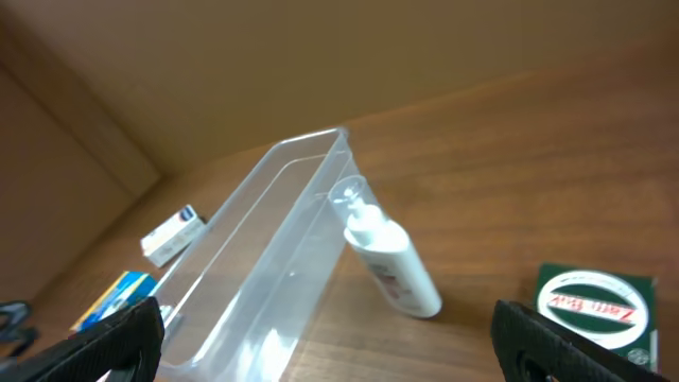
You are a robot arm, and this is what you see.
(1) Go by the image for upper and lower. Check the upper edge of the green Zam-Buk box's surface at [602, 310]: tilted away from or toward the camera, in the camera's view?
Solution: away from the camera
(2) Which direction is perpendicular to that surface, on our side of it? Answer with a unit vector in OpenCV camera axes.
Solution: [-0.43, -0.74, -0.52]
